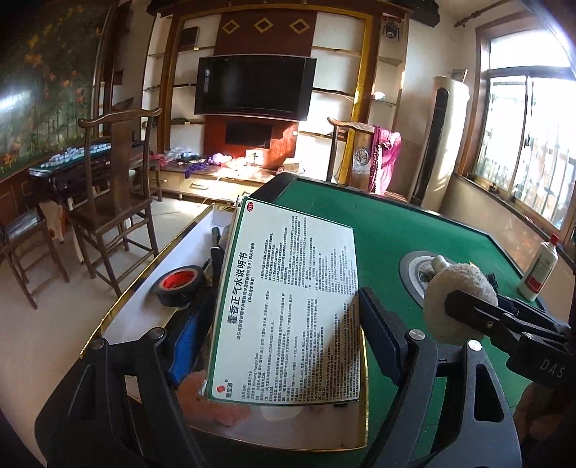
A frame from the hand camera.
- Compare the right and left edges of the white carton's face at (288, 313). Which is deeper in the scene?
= Right.
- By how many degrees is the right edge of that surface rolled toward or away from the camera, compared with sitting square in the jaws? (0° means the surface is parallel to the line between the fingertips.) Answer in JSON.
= {"direction": "away", "degrees": 20}
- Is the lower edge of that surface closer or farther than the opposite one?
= Closer.
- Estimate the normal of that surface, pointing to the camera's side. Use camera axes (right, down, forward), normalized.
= x=0.36, y=-0.51, z=-0.78
